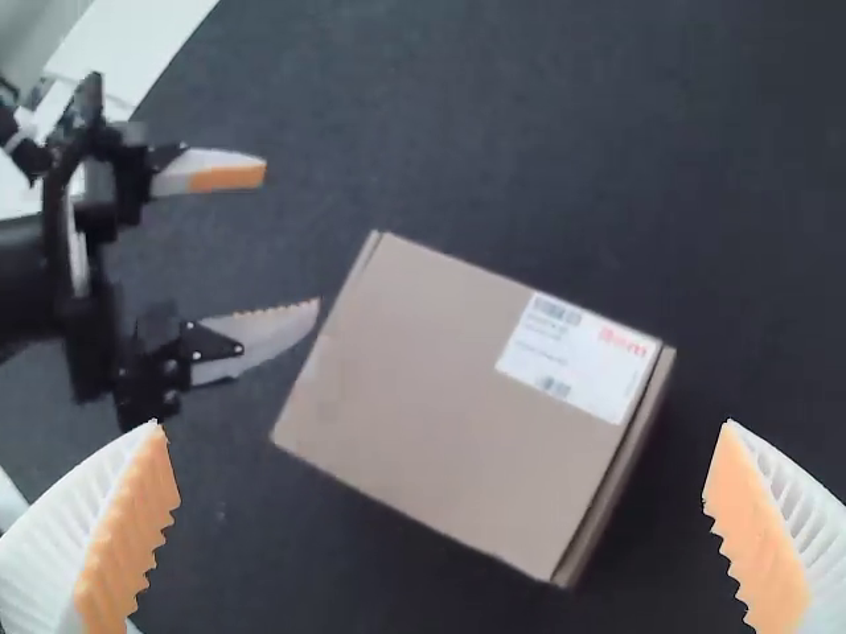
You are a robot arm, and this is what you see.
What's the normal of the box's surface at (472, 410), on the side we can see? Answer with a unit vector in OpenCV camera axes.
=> [-0.33, -0.30, -0.90]
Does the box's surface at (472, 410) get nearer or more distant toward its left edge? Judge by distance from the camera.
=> more distant
